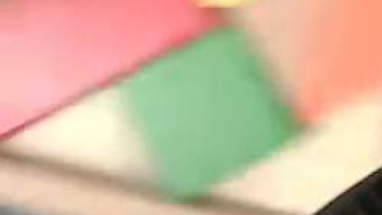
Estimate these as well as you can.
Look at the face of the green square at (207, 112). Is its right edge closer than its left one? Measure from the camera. yes
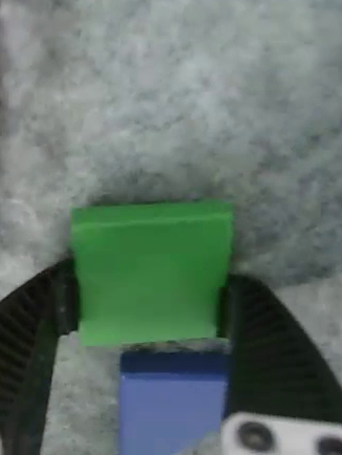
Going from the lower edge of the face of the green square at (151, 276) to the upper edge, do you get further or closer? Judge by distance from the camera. closer
